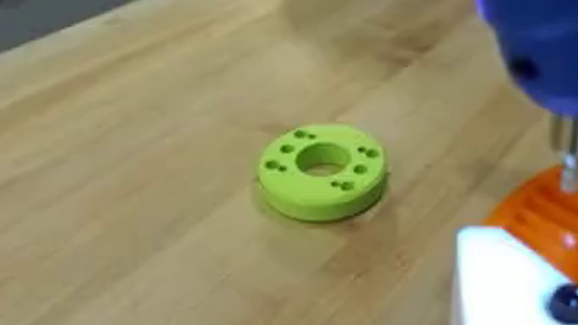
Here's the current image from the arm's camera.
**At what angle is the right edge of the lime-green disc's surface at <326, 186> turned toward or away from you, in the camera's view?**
7° toward

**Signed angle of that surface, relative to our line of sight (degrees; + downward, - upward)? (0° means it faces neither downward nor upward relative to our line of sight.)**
-49

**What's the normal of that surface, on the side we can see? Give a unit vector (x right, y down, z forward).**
[-0.11, -0.77, -0.62]

